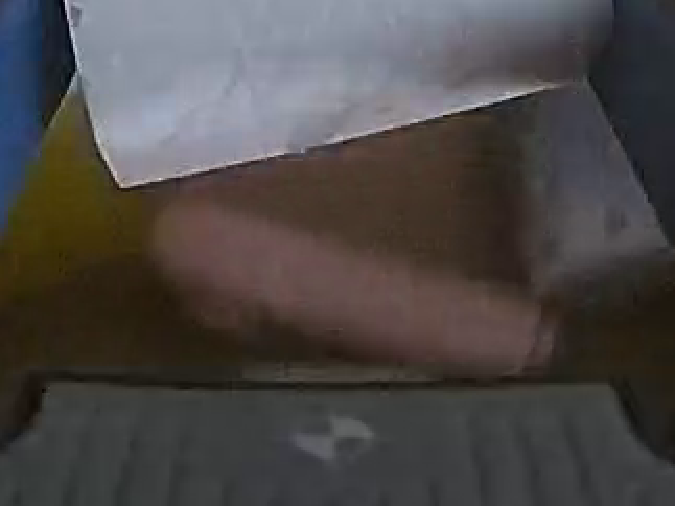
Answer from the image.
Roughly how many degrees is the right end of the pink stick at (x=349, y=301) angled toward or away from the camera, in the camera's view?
Toward by 3°.

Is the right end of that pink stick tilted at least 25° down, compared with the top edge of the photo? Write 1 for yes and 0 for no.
0

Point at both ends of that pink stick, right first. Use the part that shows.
(x=556, y=349) and (x=143, y=244)

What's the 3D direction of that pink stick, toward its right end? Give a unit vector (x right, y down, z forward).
[0.96, 0.26, -0.07]

